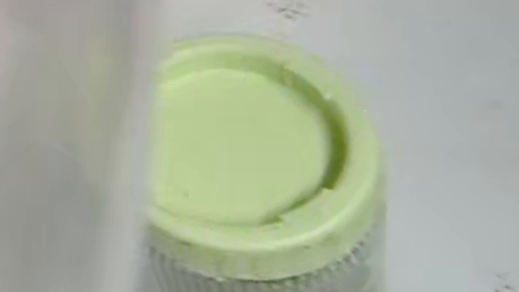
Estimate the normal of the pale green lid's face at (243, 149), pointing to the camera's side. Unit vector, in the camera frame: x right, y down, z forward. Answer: x=-0.04, y=-0.57, z=-0.82
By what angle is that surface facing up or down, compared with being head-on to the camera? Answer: up by 35 degrees
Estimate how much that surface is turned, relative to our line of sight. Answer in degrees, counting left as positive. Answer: 4
